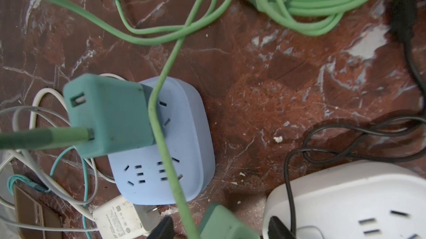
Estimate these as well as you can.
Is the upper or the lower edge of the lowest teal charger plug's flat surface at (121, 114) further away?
The upper edge.
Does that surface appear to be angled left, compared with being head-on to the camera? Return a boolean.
False
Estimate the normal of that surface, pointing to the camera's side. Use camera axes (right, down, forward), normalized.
x=0.89, y=-0.19, z=-0.42
